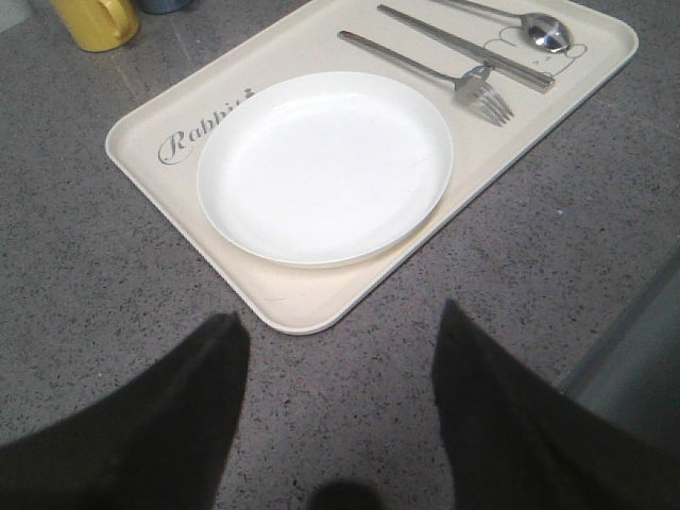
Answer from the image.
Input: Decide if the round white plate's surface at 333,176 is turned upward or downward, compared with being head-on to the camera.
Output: Upward
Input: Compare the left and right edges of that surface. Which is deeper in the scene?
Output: The left edge
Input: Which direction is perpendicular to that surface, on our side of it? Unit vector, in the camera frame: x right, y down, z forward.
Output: [-0.13, -0.53, -0.84]
